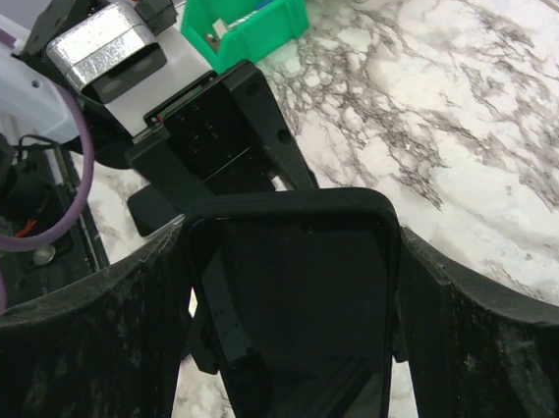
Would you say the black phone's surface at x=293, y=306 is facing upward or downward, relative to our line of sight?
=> Down.
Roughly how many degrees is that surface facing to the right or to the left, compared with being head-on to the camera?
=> 7 deg left.
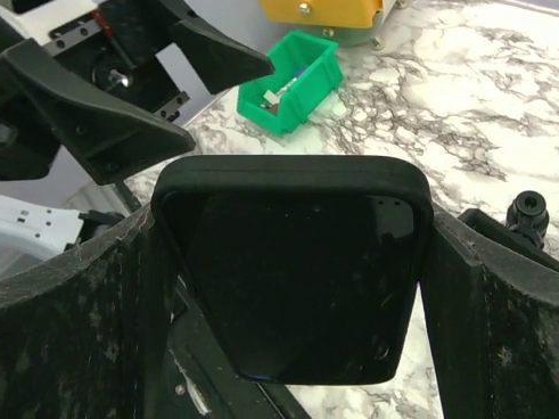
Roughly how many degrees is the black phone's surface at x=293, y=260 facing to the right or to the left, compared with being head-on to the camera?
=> 7 deg left.
